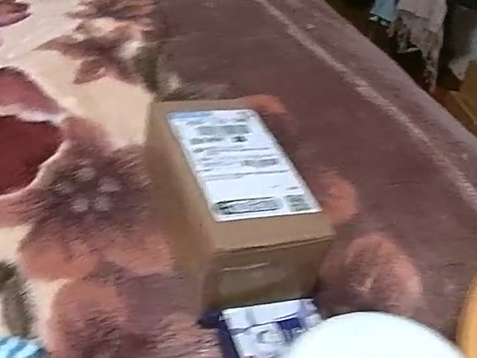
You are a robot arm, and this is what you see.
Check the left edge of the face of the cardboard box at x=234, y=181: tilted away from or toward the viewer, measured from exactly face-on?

Toward.

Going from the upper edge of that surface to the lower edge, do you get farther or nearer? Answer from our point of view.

Nearer.

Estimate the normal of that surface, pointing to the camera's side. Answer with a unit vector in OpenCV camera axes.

(0.17, -0.76, -0.62)

